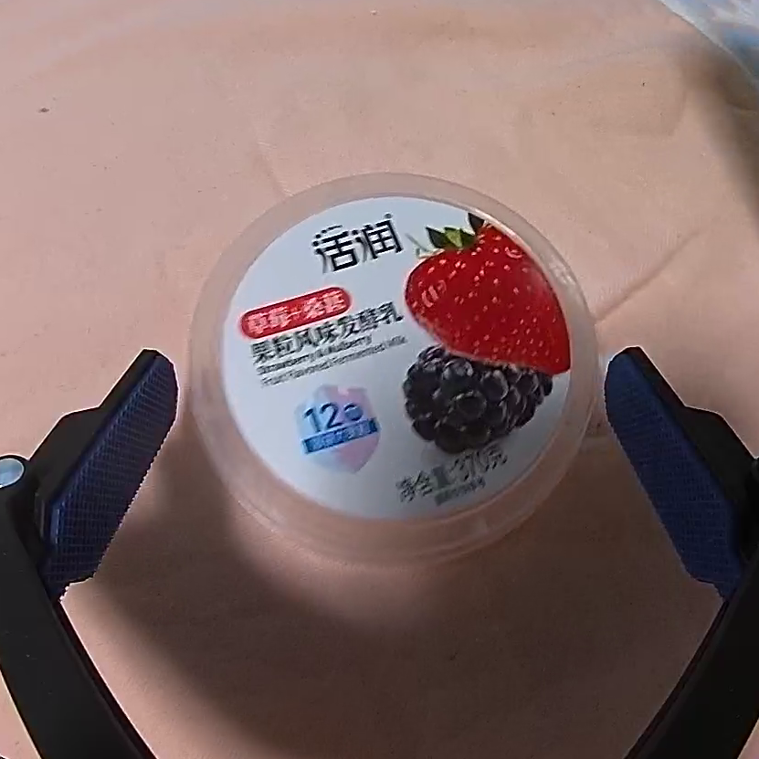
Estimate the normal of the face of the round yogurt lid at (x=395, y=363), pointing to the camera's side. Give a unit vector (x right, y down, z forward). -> [0.03, -0.29, -0.96]
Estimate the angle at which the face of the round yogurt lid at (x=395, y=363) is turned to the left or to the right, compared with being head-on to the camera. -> 3° to the right
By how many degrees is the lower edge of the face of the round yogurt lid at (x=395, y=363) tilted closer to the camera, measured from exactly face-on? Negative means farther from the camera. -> 18
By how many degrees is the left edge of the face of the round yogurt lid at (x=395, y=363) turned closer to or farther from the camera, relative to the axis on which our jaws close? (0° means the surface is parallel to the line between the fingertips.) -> 1° closer to the camera
